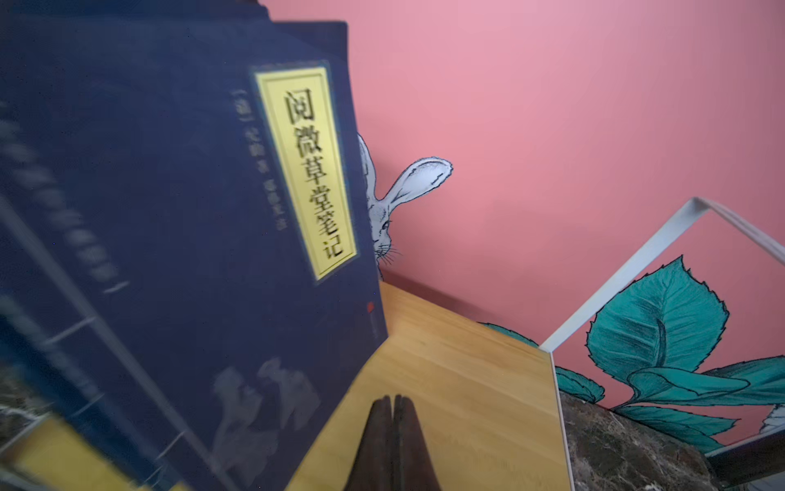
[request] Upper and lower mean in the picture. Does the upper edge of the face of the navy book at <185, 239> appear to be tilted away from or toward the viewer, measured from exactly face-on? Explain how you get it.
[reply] Normal (right, down, forward): (0.79, 0.20, -0.58)
Result: Toward.
